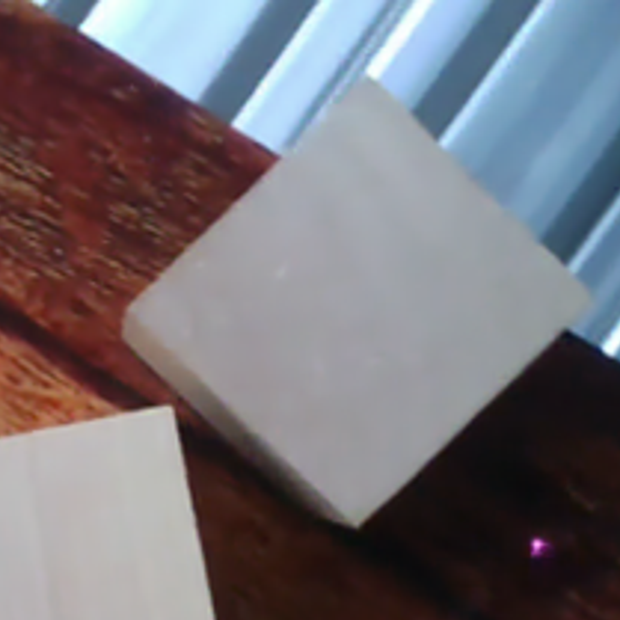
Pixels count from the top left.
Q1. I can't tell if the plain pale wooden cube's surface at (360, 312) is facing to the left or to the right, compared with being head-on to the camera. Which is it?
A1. right

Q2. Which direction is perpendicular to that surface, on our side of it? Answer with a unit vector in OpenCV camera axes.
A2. [0.16, -0.11, -0.98]

